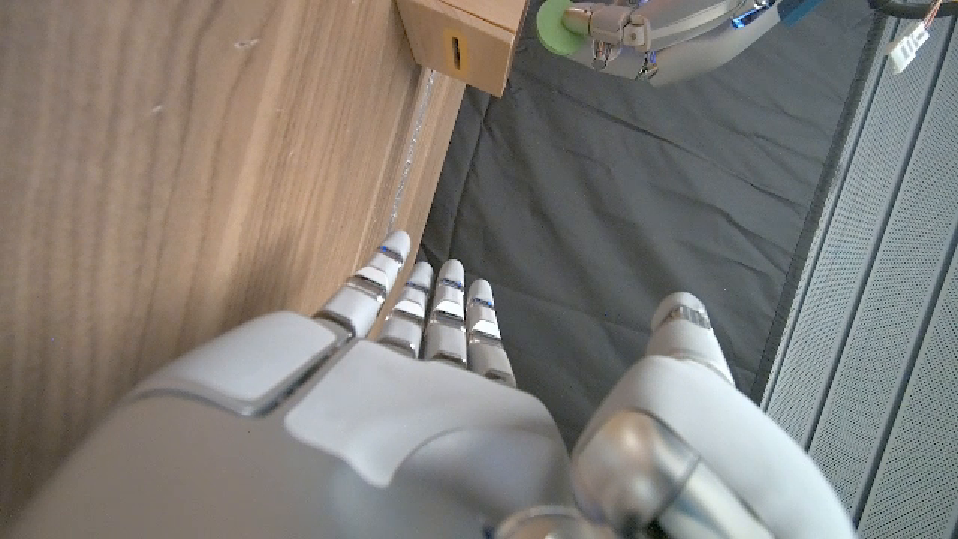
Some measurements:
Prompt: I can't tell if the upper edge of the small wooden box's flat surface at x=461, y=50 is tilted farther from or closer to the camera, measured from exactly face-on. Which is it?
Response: closer

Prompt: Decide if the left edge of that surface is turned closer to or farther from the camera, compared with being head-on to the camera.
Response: farther

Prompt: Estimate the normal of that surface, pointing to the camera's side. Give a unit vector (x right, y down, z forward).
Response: (-0.31, 0.95, -0.01)

